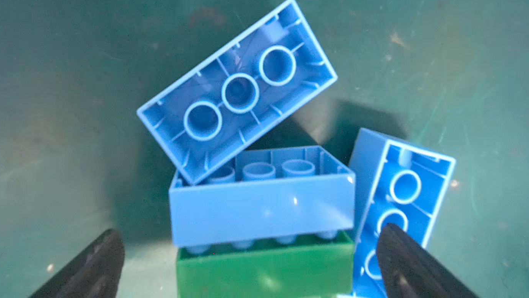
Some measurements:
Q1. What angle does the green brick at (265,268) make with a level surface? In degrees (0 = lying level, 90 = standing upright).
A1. 2 deg

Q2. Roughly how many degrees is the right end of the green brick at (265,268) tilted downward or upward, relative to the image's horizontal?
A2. up by 3 deg

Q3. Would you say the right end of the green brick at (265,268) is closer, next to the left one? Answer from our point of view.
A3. nope

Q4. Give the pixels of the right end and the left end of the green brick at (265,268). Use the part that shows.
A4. (357,262) and (175,273)

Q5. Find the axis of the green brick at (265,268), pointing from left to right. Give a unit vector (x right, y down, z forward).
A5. x=0.99, y=-0.02, z=0.16

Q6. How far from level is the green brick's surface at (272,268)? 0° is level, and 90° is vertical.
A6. 2 deg

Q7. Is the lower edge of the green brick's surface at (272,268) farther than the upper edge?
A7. yep

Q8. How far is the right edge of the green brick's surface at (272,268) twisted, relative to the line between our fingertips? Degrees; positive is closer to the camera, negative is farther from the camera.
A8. -5

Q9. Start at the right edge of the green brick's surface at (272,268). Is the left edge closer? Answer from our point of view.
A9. yep

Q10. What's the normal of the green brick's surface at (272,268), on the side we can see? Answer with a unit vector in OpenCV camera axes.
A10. x=0.16, y=0.37, z=-0.91

